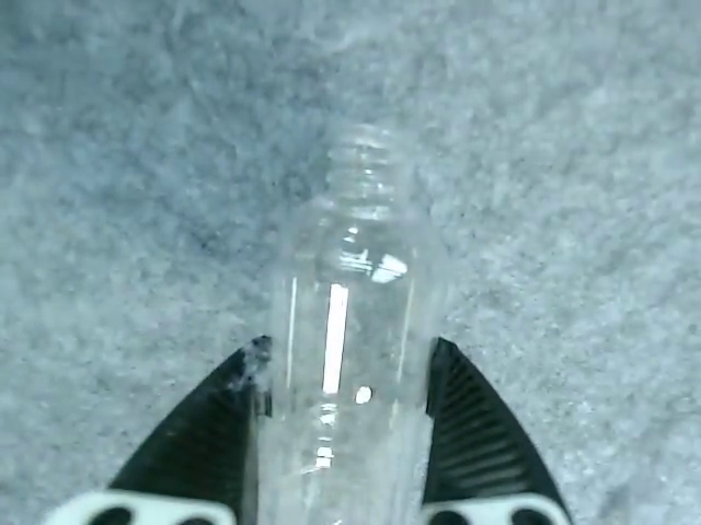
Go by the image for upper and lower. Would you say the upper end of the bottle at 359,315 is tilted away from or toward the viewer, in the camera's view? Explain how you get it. Ends: upper 358,125; lower 360,524
Axis, lower to upper (right, down, forward): (-0.01, -0.96, -0.29)
Result: Toward.
